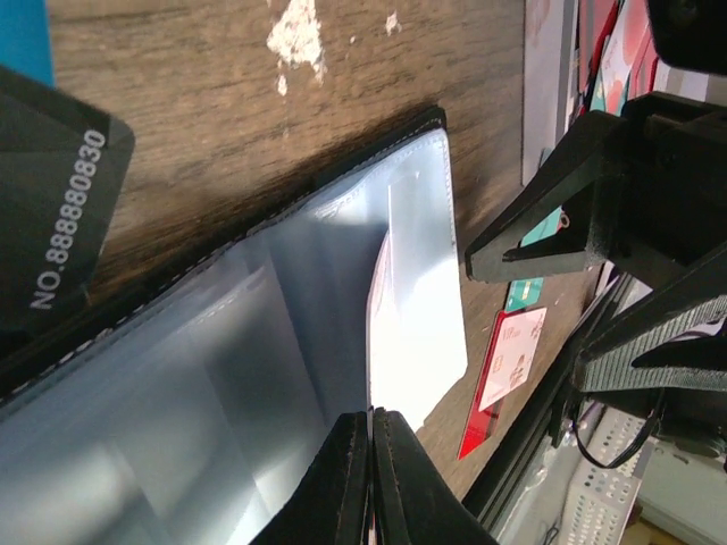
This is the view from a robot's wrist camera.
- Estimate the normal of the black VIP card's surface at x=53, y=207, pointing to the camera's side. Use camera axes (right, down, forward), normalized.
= x=0.77, y=0.24, z=-0.59
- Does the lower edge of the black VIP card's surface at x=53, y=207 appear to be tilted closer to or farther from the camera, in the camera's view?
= Farther from the camera
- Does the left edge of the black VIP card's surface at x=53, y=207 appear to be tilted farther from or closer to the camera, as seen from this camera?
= Closer to the camera
